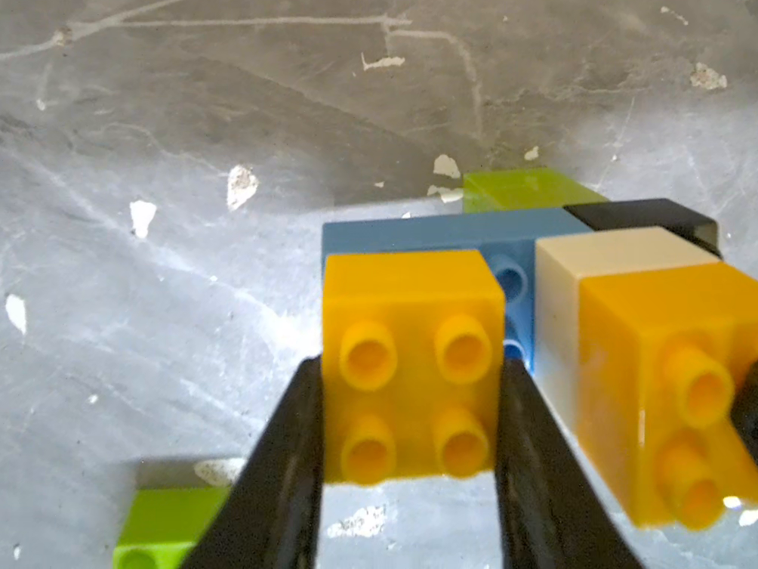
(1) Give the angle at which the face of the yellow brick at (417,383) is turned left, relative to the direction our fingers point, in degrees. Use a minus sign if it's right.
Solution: -4
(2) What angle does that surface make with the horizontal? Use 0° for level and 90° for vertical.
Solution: 7 deg
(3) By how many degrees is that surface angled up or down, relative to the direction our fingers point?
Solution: 24 deg up
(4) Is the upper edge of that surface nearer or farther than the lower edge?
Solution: nearer
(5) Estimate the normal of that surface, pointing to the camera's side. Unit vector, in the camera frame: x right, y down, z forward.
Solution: (0.03, 0.37, -0.93)
